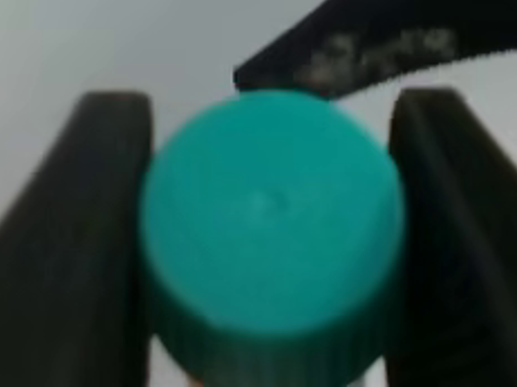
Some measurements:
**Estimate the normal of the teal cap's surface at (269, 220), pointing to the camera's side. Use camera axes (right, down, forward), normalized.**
[0.03, -0.56, -0.83]

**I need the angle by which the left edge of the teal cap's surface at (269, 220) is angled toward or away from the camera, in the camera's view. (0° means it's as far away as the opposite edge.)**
2° toward the camera

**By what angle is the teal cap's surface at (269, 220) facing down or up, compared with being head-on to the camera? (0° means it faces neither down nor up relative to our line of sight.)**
33° up

